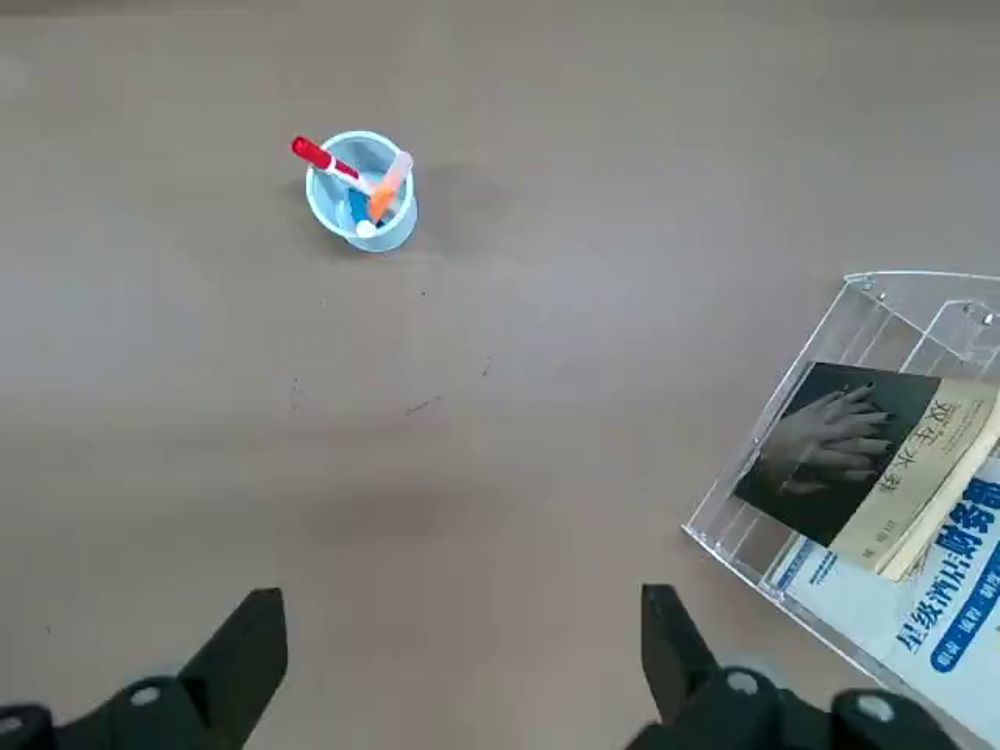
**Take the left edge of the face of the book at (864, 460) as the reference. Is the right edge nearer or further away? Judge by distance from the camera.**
nearer

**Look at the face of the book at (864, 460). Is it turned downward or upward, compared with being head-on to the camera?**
up

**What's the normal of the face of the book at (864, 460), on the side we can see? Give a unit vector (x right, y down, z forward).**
(-0.83, -0.53, -0.16)

